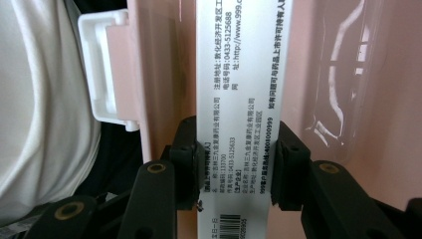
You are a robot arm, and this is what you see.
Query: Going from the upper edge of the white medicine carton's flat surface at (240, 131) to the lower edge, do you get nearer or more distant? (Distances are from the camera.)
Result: more distant
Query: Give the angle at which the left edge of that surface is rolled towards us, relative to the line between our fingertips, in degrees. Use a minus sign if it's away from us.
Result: -1
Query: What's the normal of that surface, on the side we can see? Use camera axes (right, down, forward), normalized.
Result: x=-0.02, y=0.27, z=-0.96
